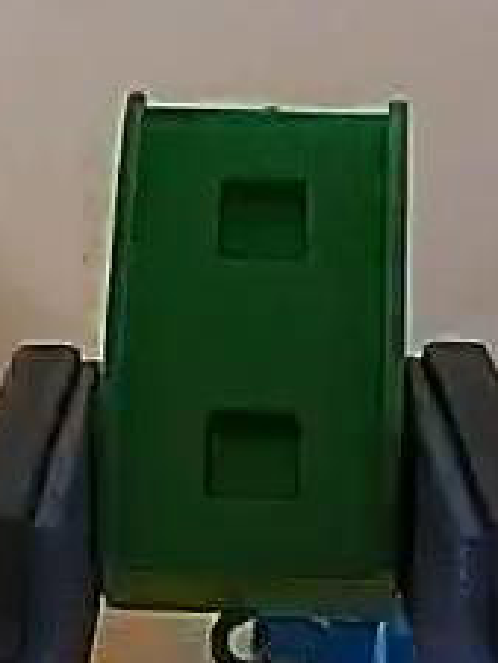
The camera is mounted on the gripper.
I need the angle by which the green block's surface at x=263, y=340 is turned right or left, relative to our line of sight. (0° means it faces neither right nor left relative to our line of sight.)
1° right
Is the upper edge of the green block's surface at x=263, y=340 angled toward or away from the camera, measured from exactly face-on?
Away from the camera
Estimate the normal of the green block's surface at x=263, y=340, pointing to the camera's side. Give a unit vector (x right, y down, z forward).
x=0.01, y=-0.33, z=-0.95
